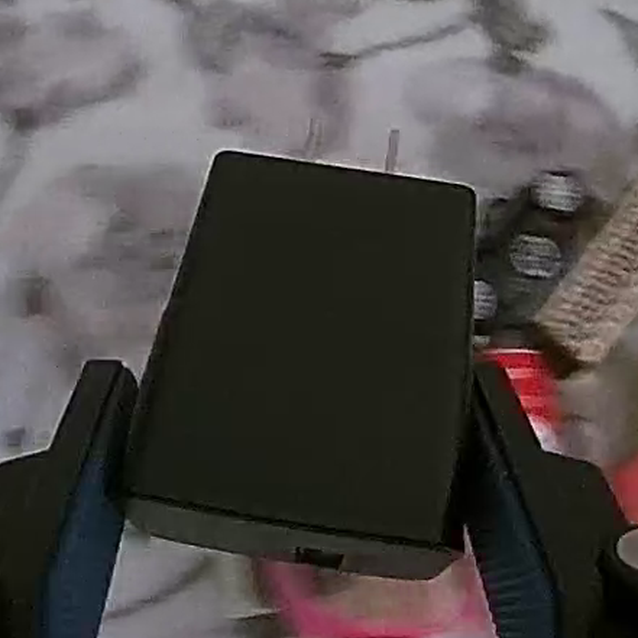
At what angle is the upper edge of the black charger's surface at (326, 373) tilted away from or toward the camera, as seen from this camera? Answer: 19° away
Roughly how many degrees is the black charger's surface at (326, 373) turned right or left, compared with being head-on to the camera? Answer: 3° right
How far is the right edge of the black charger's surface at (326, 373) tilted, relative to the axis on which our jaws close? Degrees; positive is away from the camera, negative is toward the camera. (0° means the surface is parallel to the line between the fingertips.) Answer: 0
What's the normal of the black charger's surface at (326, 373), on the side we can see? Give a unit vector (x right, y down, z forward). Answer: x=0.04, y=-0.38, z=-0.92
